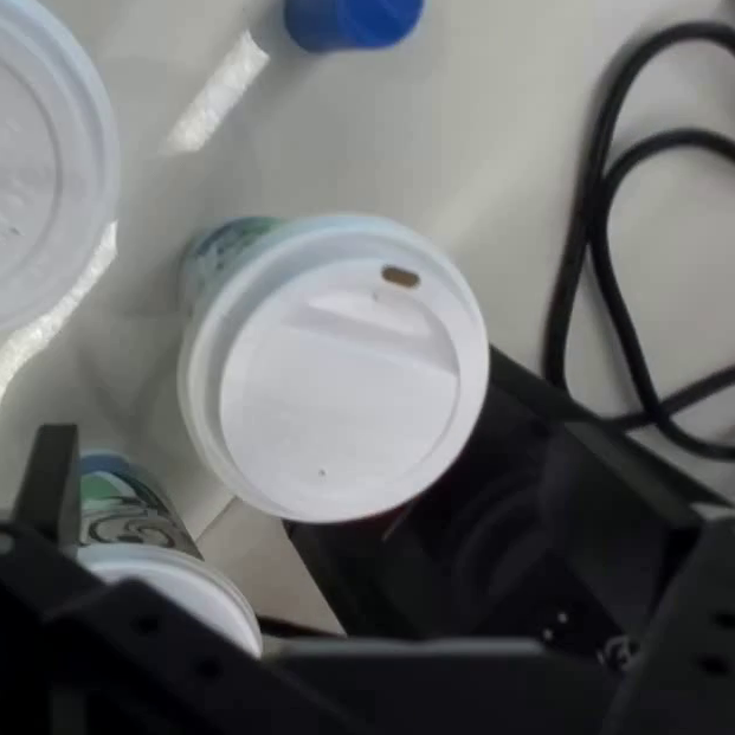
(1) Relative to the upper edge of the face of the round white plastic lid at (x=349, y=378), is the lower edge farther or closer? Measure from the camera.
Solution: farther
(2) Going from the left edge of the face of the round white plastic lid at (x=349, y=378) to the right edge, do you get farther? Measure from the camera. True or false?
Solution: true
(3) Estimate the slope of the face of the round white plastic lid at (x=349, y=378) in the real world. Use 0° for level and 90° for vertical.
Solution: 4°
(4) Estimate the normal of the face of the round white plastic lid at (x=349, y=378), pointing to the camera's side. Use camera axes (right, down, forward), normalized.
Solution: [0.29, 0.33, -0.90]
